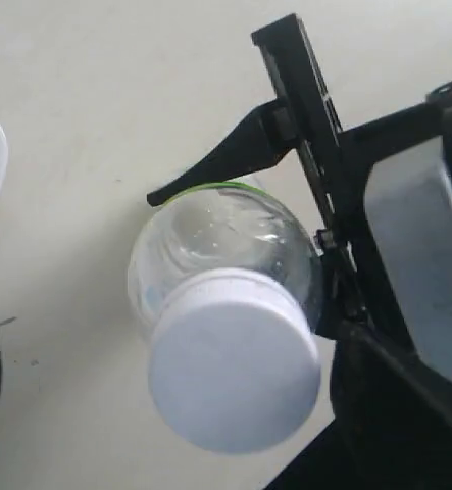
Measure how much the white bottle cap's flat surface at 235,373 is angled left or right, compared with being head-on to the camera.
right by 3°
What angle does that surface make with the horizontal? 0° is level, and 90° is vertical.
20°
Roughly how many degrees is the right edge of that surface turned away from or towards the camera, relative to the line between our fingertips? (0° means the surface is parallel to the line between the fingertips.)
towards the camera by 5°
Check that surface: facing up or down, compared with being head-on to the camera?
down
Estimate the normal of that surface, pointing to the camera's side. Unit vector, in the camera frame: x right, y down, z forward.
x=0.03, y=0.24, z=-0.97
